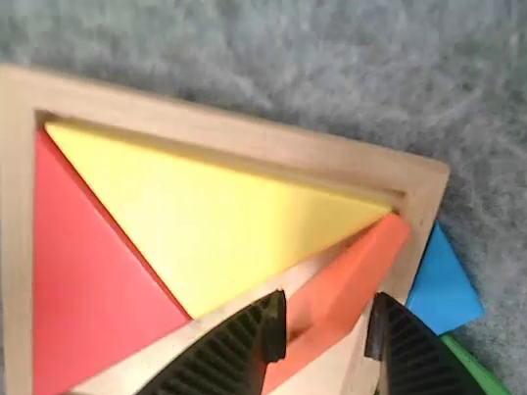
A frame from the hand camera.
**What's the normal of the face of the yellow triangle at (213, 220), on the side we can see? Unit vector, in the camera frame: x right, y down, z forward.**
[-0.13, 0.28, -0.95]

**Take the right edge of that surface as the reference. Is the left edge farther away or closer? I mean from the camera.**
Farther away.

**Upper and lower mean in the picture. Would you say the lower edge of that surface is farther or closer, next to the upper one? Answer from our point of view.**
Farther.

